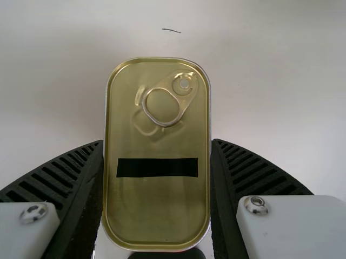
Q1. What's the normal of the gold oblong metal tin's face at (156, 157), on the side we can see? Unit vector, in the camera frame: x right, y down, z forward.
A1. [0.01, -0.08, -1.00]

